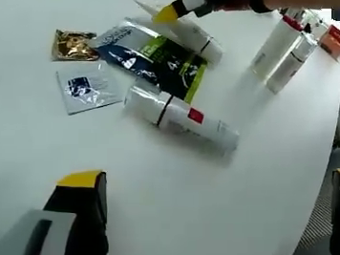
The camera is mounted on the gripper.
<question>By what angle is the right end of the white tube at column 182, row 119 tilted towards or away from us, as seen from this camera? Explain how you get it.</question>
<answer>Ends: right column 238, row 142; left column 127, row 93
Axis, left to right (right, down, forward): [0.91, 0.40, -0.04]
Result: 0°</answer>
